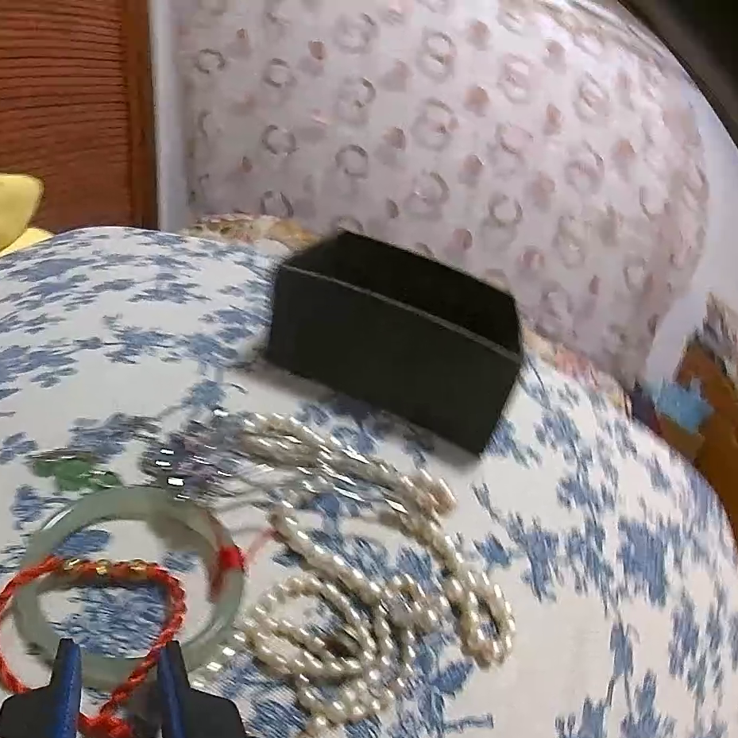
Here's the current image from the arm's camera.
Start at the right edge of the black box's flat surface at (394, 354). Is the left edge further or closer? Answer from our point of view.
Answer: further
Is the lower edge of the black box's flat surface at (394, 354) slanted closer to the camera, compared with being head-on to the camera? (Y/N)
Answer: N
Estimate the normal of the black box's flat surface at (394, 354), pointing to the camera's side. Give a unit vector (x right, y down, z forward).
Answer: [-0.26, 0.40, -0.88]
